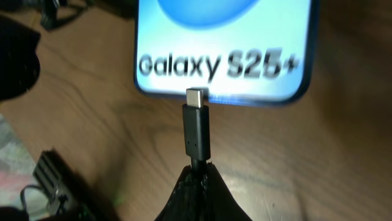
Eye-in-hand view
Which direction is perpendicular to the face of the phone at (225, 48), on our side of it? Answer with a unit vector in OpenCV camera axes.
[-0.46, 0.06, -0.89]
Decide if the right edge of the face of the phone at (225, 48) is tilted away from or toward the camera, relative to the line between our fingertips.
toward
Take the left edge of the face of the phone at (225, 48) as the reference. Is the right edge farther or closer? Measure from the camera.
closer
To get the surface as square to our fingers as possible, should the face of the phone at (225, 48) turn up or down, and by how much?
turn it 20° down
